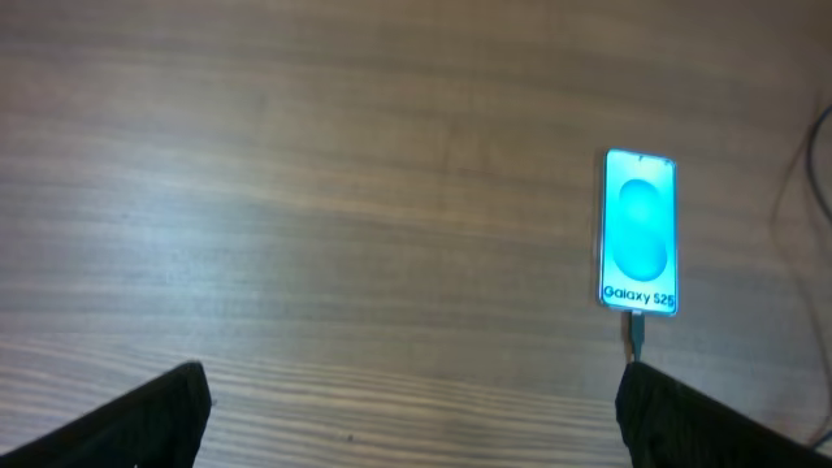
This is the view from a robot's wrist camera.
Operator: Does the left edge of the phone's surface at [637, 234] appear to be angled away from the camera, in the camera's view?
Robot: No.
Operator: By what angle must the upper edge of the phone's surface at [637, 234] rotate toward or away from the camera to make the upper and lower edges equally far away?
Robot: Turn it 17 deg toward the camera.
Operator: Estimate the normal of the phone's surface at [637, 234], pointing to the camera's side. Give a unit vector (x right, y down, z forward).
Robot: (0.07, -0.25, -0.97)
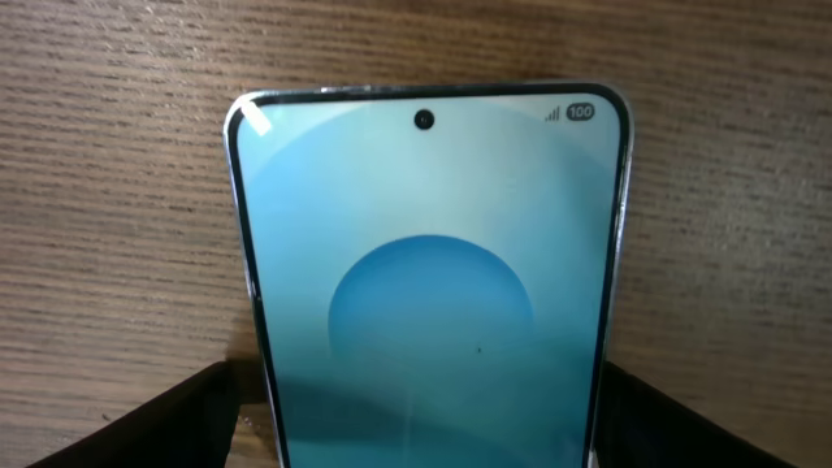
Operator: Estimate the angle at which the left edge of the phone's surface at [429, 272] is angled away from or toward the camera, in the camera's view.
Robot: 2 deg toward.
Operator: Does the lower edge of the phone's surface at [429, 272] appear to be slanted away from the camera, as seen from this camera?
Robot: Yes.
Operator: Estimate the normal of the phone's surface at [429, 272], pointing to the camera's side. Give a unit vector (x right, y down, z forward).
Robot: (0.00, 0.29, -0.96)
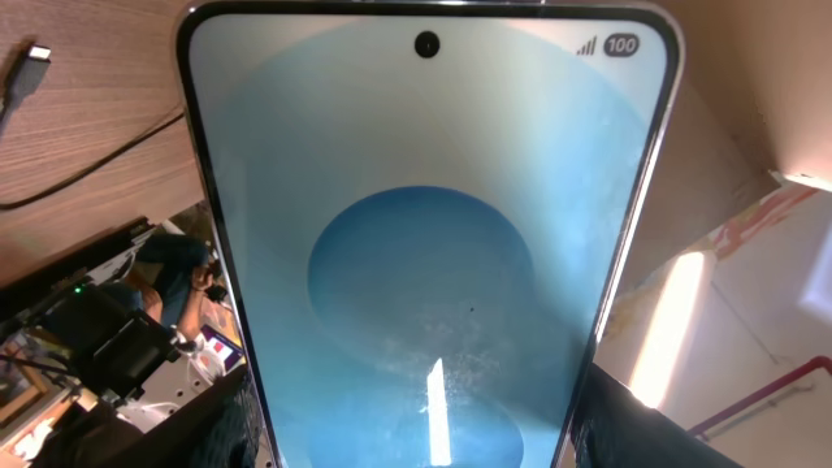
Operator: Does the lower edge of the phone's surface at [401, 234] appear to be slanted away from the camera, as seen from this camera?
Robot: Yes.
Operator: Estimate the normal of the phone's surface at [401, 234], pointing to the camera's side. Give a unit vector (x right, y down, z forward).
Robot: (-0.01, 0.42, -0.91)
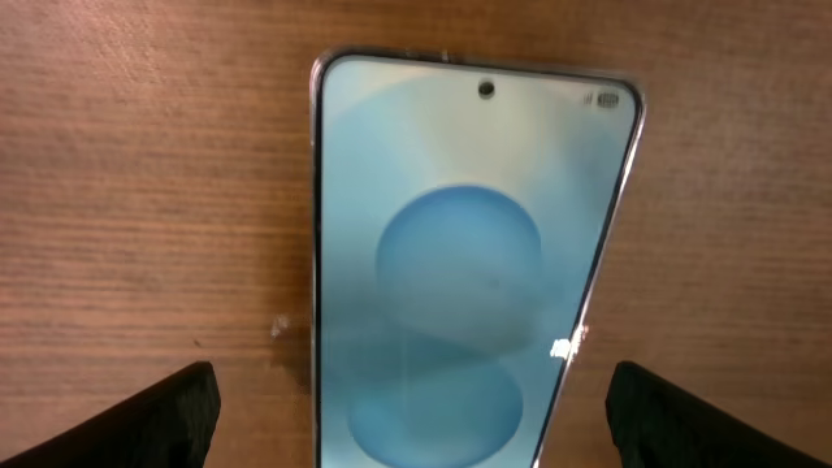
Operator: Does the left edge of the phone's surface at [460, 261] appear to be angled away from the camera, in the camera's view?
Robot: No.
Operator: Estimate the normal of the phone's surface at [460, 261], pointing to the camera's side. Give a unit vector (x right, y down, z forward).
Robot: (0.10, 0.36, -0.93)
